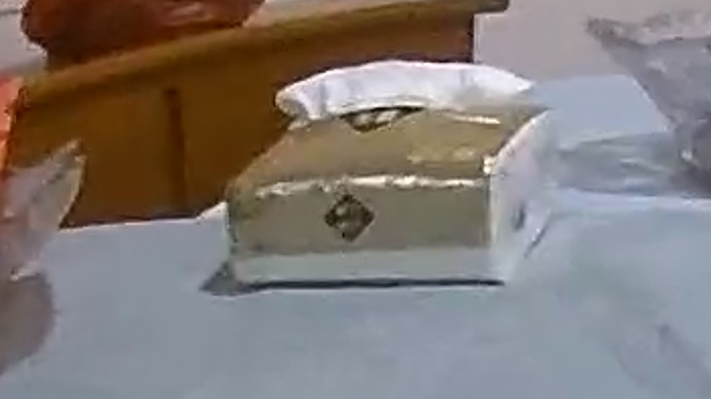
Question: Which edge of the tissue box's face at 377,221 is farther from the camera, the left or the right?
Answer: the left edge

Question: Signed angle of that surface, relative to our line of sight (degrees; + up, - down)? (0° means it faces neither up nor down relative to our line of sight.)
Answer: -13

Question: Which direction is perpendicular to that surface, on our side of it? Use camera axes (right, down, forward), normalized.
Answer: [-0.40, 0.19, -0.90]

